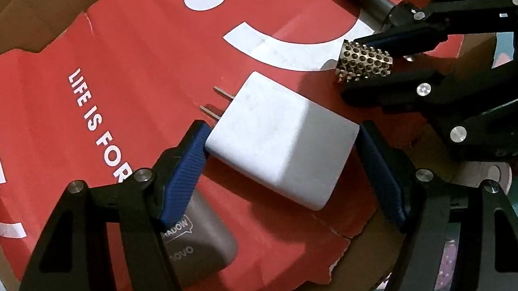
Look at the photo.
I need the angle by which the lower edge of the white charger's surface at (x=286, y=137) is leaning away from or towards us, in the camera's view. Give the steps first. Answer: Normal (right, down, forward): x=0.00, y=-0.24, z=-0.97
Result: towards us by 16°
